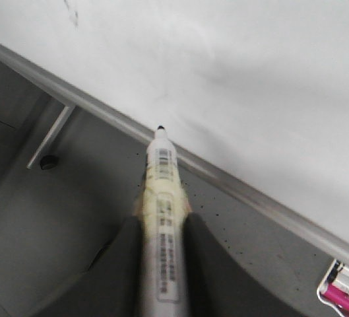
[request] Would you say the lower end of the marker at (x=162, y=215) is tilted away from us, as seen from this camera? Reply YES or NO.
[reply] NO
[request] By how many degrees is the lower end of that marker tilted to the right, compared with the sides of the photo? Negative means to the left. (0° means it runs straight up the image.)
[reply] 1
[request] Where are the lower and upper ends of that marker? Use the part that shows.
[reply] (x=164, y=316) and (x=161, y=126)
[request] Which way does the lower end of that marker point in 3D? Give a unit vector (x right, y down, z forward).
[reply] [0.04, 0.53, -0.85]
